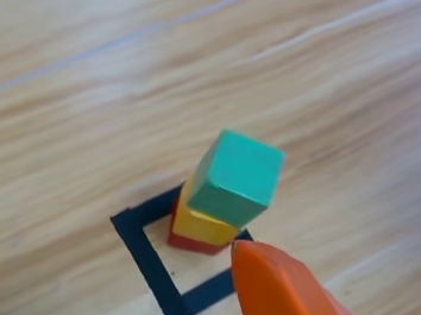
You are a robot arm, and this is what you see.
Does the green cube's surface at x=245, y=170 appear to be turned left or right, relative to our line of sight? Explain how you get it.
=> Normal (right, down, forward): [0.31, -0.46, -0.83]
Result: Right
